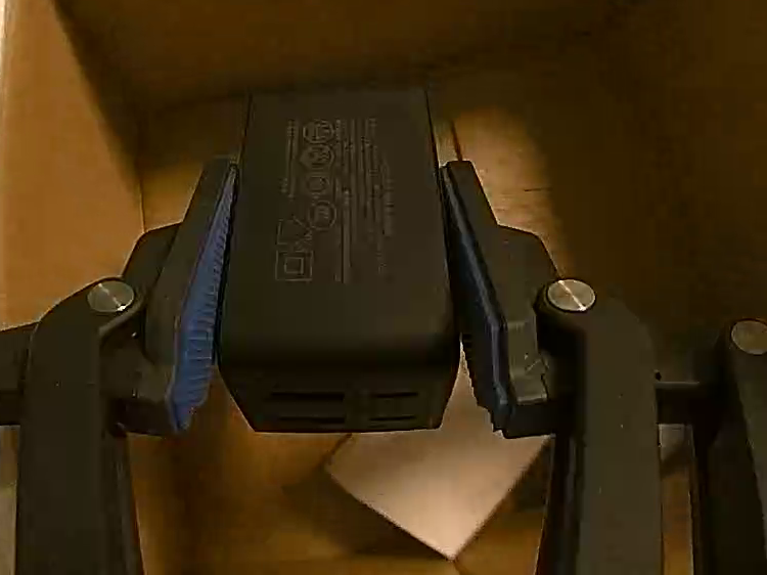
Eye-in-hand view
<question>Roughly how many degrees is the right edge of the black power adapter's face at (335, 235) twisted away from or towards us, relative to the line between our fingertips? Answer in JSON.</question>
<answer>{"direction": "towards", "degrees": 4}</answer>
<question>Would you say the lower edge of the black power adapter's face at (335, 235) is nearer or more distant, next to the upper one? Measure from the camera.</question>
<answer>nearer</answer>
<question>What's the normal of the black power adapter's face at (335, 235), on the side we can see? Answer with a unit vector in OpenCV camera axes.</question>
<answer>(0.01, -0.40, -0.92)</answer>
